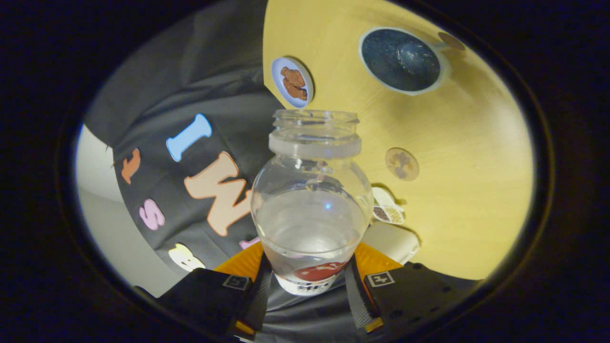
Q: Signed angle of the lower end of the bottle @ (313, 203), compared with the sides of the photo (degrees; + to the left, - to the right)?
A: 5
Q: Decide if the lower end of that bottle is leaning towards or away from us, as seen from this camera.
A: Away.
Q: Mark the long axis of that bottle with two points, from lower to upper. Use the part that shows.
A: (304, 295) and (320, 110)
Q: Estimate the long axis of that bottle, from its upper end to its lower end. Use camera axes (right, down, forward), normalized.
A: (-0.06, 0.99, 0.10)
